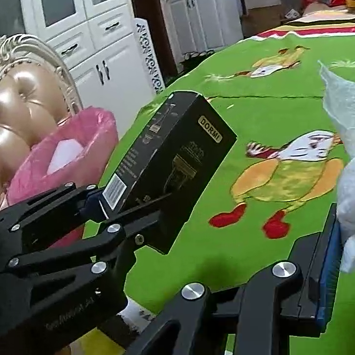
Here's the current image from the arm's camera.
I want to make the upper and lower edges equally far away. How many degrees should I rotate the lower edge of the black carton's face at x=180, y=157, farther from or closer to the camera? turn it 7 deg closer to the camera
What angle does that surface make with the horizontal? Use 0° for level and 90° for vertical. 79 deg
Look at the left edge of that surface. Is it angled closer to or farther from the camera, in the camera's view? closer
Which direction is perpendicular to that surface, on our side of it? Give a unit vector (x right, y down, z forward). [0.36, 0.16, -0.92]
